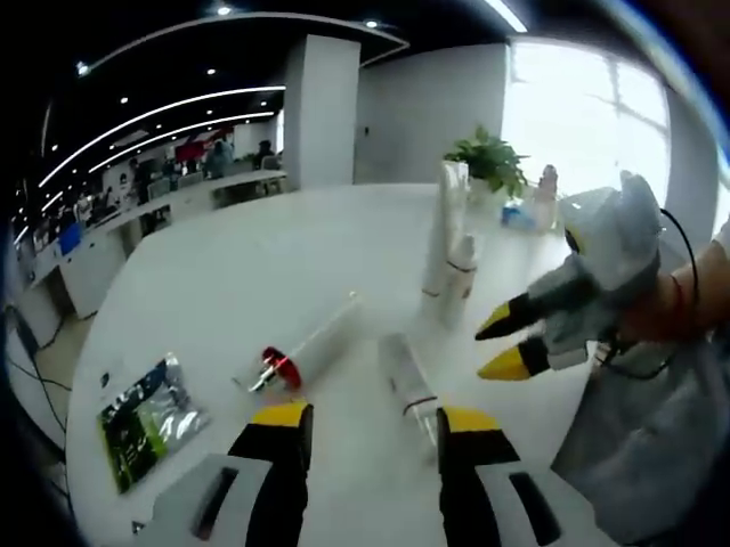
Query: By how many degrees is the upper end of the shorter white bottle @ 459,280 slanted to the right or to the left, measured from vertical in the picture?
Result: 11 degrees to the right
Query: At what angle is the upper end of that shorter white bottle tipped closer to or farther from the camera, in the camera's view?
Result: 27 degrees closer to the camera
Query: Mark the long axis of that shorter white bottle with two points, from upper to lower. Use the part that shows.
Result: 467,234 and 449,327
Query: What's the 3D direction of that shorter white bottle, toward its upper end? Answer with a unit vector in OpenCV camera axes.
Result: x=-0.01, y=-0.90, z=-0.44
